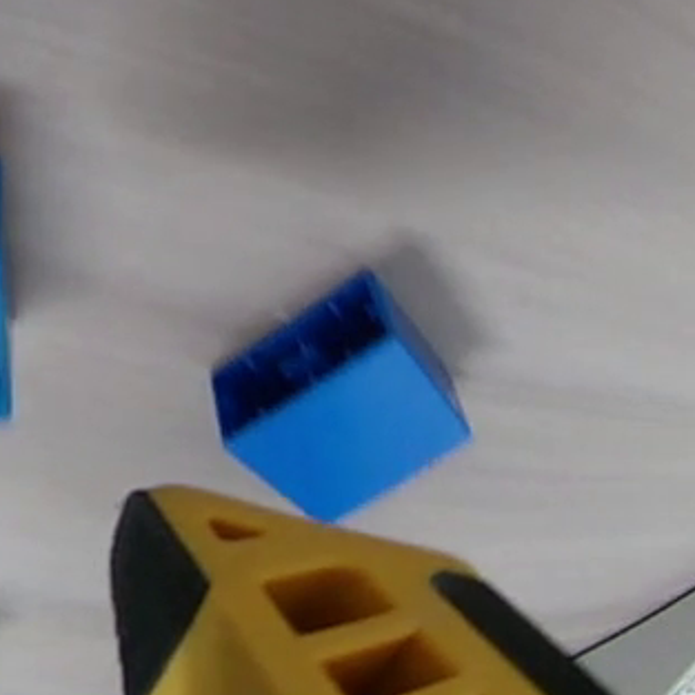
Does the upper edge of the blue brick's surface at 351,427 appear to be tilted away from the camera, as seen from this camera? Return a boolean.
false
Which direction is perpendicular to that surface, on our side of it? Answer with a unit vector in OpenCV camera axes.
x=0.26, y=0.71, z=-0.66
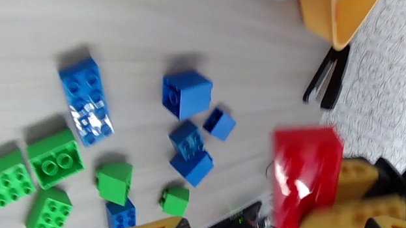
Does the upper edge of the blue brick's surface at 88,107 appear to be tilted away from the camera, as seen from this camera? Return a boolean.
false
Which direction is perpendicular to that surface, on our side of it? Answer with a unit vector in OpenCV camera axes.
x=0.67, y=0.41, z=-0.62
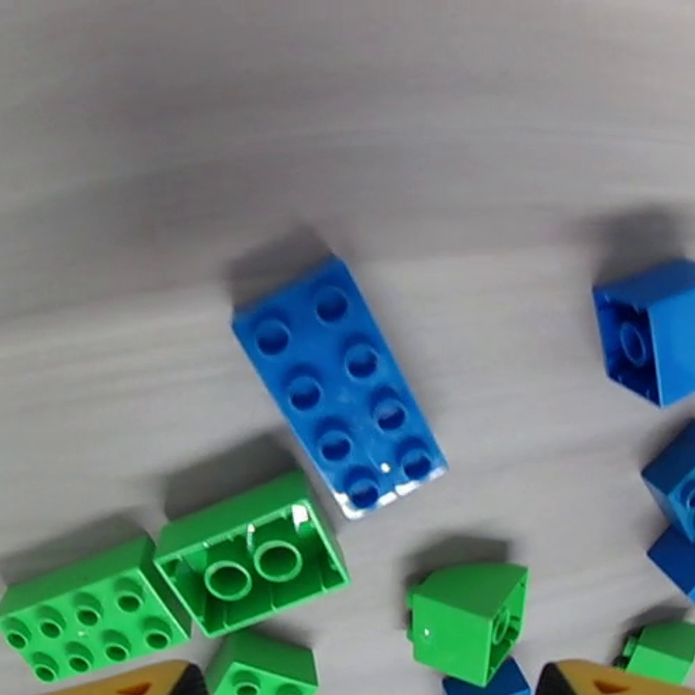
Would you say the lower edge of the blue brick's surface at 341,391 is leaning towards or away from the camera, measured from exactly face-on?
away
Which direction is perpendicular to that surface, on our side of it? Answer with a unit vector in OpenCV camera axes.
x=0.18, y=0.19, z=-0.96
